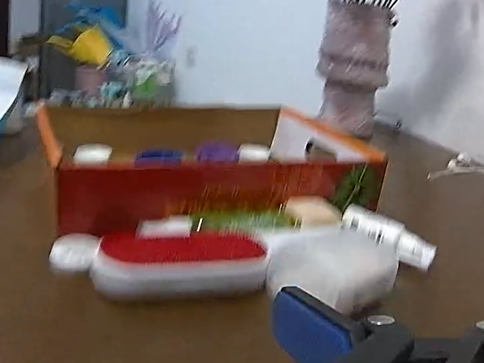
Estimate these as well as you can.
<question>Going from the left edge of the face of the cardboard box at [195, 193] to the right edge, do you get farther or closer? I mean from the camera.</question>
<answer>Farther.</answer>
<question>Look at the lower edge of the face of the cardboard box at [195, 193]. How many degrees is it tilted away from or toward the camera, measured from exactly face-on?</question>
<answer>24° away from the camera.</answer>
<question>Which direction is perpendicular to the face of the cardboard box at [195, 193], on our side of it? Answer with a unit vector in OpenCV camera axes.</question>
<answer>x=0.44, y=0.36, z=-0.83</answer>
